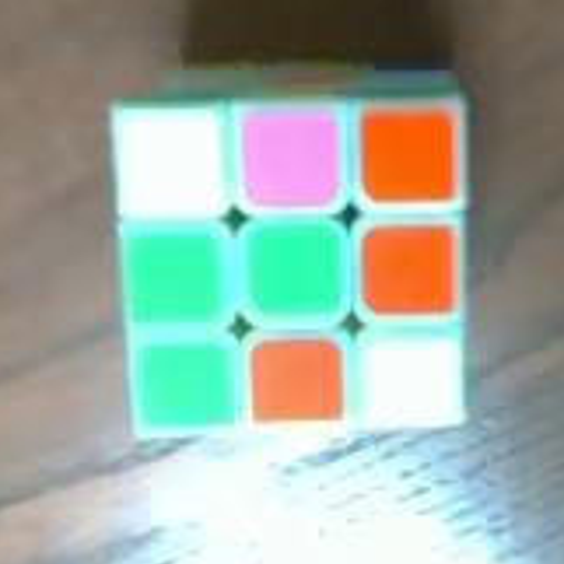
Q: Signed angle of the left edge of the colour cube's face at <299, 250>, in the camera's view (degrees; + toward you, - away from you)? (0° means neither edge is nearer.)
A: -6
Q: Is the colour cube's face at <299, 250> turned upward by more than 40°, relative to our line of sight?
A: no
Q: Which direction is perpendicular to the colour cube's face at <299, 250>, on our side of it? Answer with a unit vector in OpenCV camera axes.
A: [-0.12, 0.28, -0.95]
